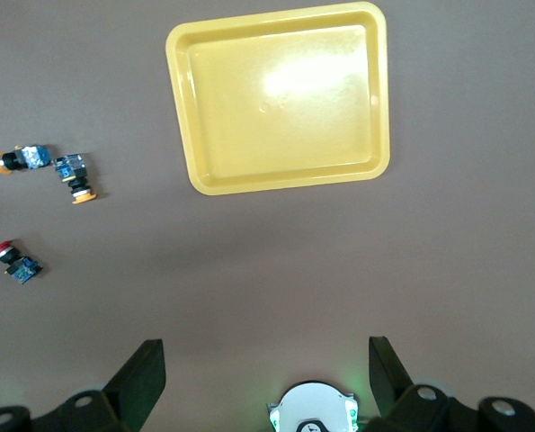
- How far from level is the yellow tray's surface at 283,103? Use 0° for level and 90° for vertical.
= 1 degree.
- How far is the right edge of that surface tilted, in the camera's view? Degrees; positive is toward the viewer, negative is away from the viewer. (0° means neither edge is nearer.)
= 2
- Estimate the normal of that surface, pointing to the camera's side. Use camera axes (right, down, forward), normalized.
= x=-0.08, y=0.29, z=-0.95
